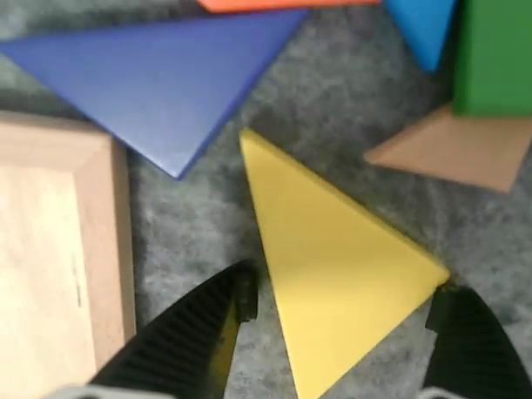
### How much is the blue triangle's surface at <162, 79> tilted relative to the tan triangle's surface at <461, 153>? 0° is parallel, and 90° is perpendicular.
2 deg

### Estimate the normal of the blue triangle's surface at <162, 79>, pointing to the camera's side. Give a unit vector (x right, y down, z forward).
x=-0.06, y=0.39, z=-0.92

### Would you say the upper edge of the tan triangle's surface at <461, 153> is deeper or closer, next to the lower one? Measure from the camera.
closer

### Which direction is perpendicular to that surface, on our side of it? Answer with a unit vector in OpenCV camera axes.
x=-0.08, y=0.41, z=-0.91

